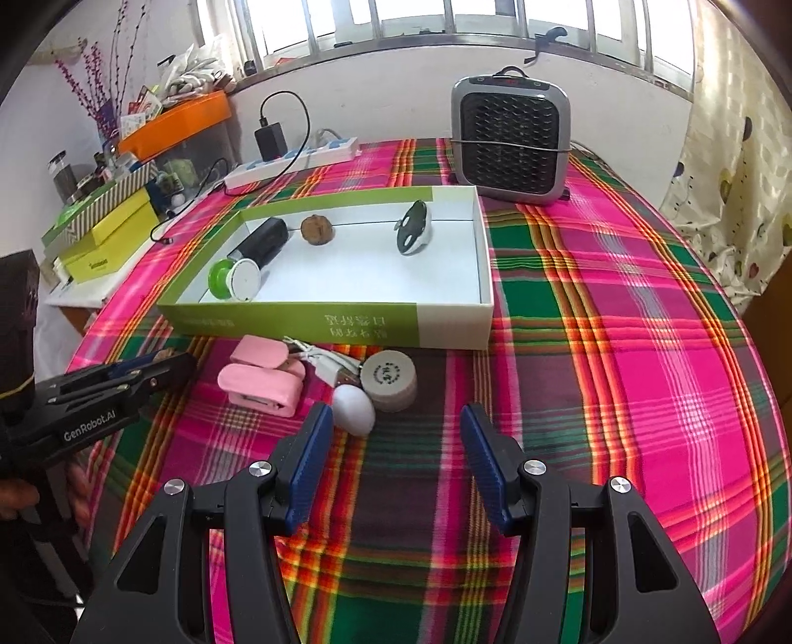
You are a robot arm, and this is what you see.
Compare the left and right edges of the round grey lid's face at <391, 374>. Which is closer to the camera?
the right edge
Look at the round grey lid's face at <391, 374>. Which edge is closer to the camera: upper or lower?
the lower edge
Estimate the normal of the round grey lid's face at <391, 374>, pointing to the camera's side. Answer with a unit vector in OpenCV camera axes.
(-0.13, -0.67, -0.73)
